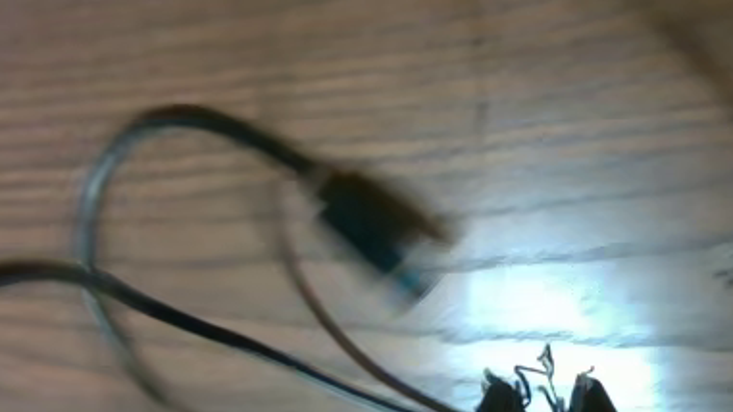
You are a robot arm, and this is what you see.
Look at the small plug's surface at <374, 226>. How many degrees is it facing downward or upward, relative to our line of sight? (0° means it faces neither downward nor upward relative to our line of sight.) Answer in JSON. {"direction": "down", "degrees": 23}
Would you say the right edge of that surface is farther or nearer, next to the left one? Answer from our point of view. nearer
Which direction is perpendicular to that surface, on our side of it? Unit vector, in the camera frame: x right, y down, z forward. x=-0.42, y=0.33, z=-0.85
